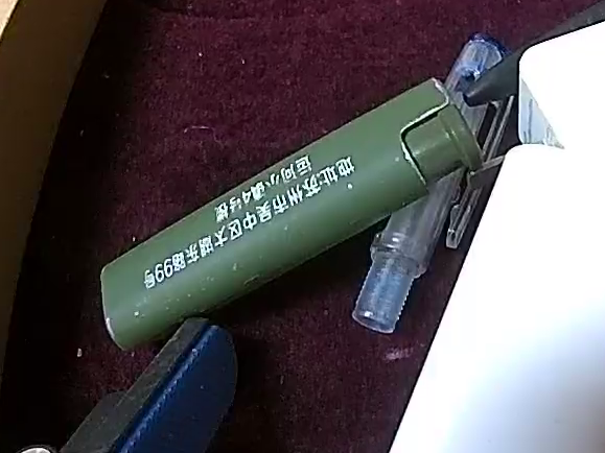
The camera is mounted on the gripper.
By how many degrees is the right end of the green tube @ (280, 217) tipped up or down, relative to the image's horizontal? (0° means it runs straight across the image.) Up by 30 degrees.
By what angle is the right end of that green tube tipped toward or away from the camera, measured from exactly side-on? Toward the camera by 16 degrees.
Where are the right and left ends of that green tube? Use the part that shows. (461, 113) and (103, 322)
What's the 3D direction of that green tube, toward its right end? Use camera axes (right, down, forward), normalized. x=0.85, y=-0.49, z=-0.22
